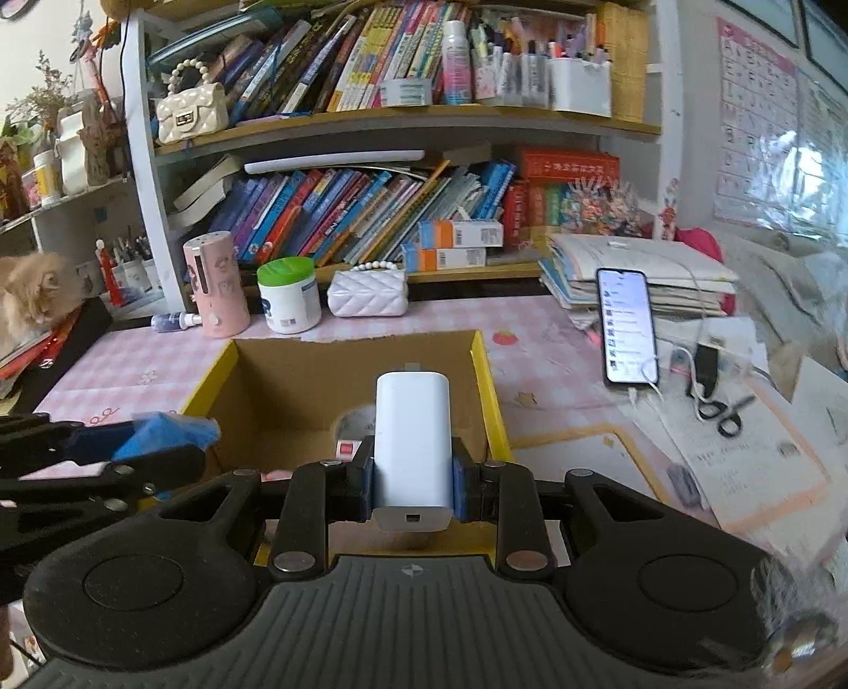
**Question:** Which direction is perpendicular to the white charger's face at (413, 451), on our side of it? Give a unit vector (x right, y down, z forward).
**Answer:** x=0.04, y=-0.60, z=-0.80

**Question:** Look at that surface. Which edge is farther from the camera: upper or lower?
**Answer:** Upper.

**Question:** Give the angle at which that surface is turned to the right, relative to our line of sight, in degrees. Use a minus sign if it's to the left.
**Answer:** 1

